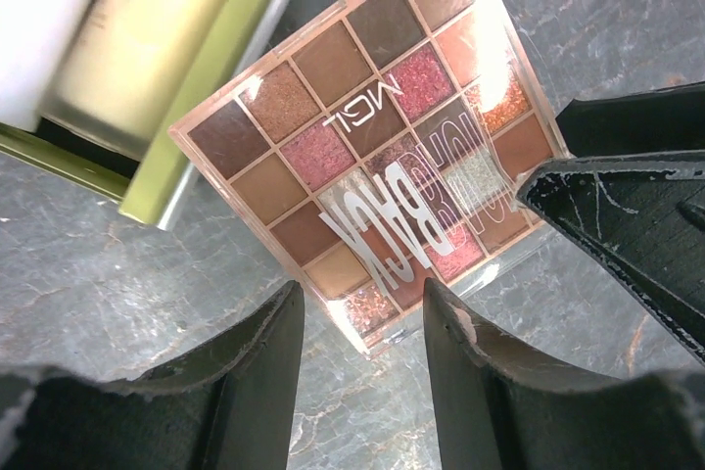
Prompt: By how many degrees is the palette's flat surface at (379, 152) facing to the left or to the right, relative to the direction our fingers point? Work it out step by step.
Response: Normal (right, down, forward): (0.12, 0.36, -0.93)
Fingers: (0.02, -0.77, 0.64)
Result: 10 degrees right

